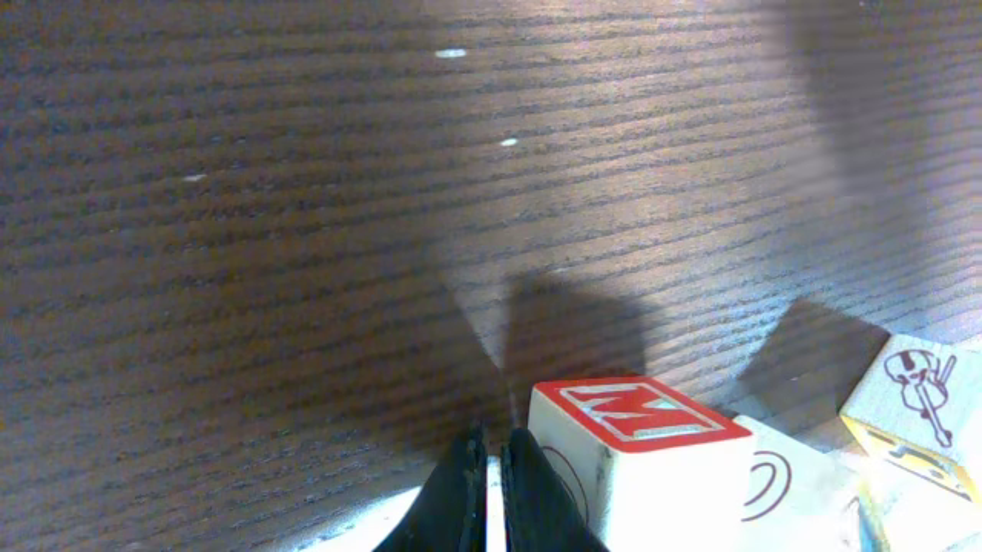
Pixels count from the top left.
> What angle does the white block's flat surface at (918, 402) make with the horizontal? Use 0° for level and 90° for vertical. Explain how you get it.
Normal (right, down, forward): x=-0.68, y=-0.60, z=-0.41
Up: x=0.38, y=0.17, z=-0.91
Result: 90°
